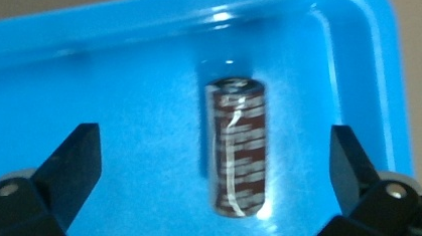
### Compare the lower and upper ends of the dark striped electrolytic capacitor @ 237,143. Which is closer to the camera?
The upper end

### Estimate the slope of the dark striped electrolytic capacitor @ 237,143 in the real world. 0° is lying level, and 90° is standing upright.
0 degrees

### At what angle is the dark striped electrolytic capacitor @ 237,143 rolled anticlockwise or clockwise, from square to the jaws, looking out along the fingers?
1 degree anticlockwise

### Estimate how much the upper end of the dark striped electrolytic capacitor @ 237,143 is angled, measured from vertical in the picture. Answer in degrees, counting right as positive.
-2

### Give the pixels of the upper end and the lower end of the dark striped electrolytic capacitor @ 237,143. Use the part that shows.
234,76 and 240,217

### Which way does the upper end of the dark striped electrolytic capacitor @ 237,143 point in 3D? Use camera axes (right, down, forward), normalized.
x=-0.06, y=-0.92, z=-0.38

